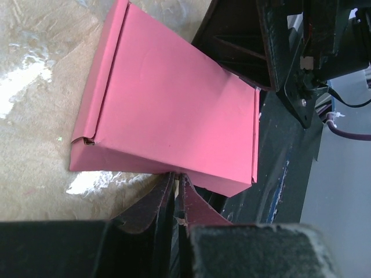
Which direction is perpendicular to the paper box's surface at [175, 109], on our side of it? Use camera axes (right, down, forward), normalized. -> x=0.61, y=-0.14, z=-0.78
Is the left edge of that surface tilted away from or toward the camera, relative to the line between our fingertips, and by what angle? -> toward the camera by 38°
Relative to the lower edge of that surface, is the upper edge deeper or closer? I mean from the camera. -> deeper
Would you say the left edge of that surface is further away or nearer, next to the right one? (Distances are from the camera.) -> nearer
